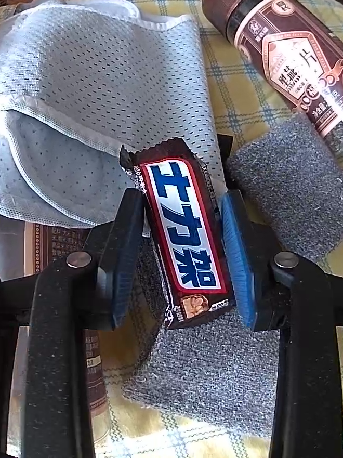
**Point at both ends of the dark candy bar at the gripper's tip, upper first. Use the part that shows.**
x=162, y=139 and x=208, y=321

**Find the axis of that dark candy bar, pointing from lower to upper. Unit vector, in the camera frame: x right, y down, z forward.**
(-0.23, -0.97, 0.01)

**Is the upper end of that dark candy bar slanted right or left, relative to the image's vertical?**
left

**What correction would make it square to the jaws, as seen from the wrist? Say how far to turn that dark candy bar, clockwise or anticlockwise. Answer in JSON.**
{"turn": "clockwise", "degrees": 17}

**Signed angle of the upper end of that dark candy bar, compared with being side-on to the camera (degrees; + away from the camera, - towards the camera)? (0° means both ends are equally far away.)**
0

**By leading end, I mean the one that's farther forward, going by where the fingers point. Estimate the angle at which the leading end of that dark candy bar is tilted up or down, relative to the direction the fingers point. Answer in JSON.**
{"direction": "up", "degrees": 54}

